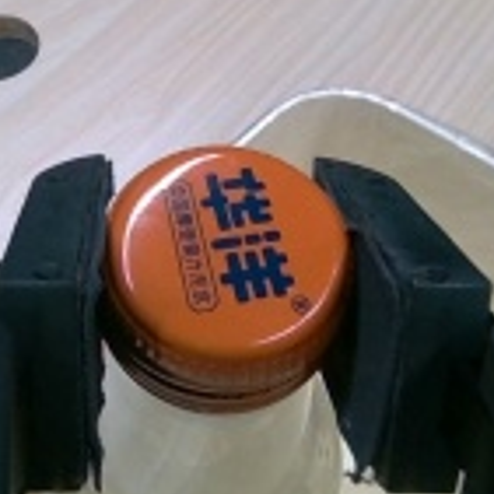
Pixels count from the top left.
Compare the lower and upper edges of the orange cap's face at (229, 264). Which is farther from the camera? the upper edge
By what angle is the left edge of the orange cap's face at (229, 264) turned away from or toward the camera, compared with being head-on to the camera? 6 degrees toward the camera
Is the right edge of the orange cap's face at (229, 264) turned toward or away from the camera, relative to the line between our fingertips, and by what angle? 0 degrees
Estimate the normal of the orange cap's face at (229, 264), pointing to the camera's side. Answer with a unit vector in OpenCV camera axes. (0.11, -0.51, -0.85)
